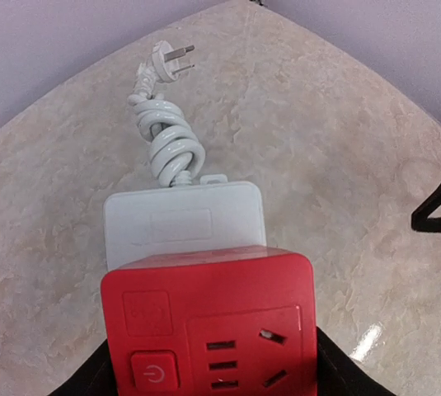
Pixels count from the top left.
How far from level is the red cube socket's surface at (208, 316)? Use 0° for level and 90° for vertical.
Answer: 19 deg.
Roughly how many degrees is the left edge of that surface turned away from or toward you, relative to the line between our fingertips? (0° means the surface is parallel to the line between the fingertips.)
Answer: 3 deg toward me.
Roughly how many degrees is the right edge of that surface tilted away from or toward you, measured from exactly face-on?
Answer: 2 deg away from me.
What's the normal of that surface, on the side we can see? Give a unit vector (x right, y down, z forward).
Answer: [0.07, -0.13, -0.99]
